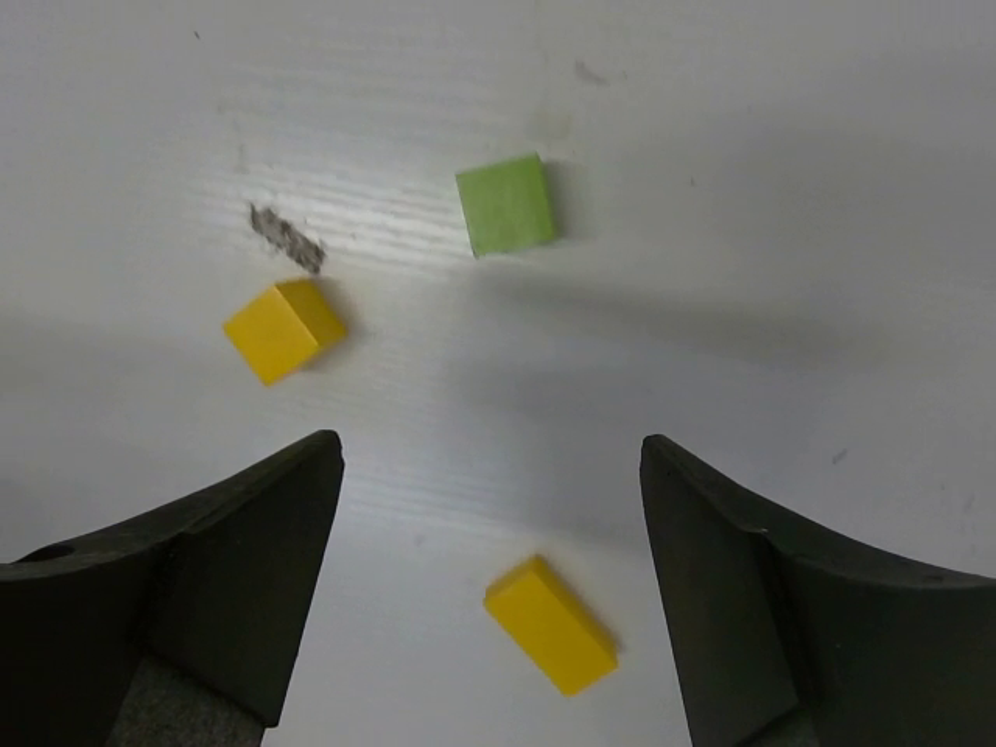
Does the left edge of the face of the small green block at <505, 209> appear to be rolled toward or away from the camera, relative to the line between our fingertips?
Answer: away
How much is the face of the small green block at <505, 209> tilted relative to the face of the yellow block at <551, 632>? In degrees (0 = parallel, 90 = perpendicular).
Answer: 2°
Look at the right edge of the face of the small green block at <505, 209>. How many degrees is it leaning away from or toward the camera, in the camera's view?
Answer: 10° toward
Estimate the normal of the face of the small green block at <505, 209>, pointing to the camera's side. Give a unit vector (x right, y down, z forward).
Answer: (-0.19, 0.25, -0.95)
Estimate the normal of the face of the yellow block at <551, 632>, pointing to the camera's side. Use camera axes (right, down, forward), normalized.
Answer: (-0.16, 0.22, -0.96)
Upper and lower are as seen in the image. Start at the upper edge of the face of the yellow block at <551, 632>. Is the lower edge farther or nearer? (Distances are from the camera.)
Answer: farther
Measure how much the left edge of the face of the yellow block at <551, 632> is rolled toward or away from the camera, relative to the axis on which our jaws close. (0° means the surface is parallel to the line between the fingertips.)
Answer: 7° away
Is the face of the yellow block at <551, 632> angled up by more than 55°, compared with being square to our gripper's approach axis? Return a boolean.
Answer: false
